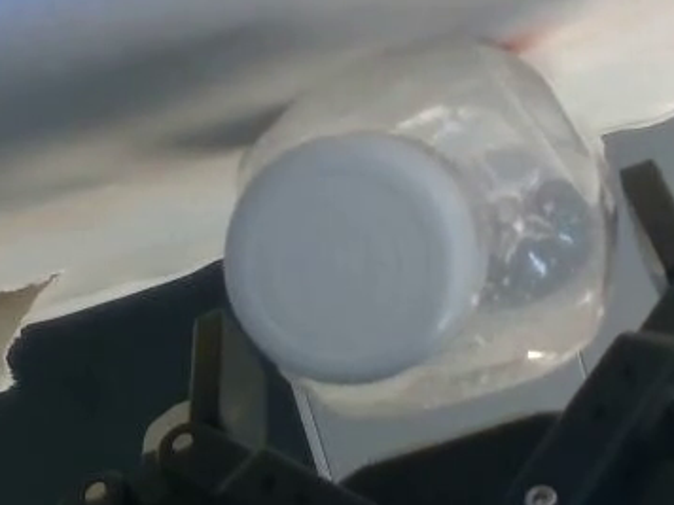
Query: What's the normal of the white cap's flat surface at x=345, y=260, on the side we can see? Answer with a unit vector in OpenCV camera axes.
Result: [-0.21, 0.05, -0.98]
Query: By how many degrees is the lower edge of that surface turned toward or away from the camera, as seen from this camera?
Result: 4 degrees away
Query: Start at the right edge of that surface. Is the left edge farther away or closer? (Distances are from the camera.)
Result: farther away
